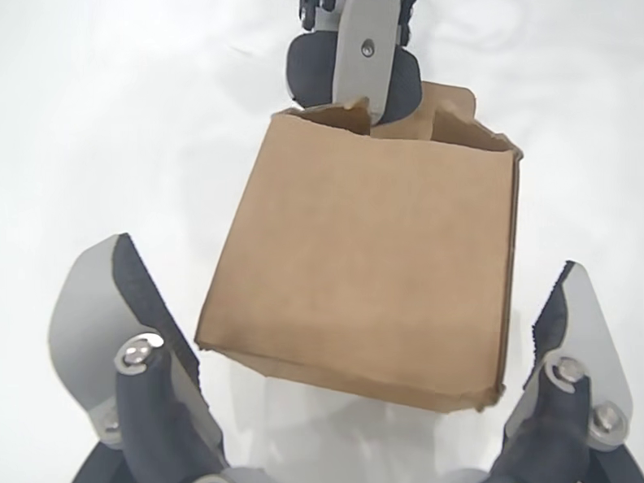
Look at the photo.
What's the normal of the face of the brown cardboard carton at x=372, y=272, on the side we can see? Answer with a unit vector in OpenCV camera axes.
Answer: x=-0.12, y=-0.39, z=-0.91
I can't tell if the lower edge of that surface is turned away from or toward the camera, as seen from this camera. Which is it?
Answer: toward
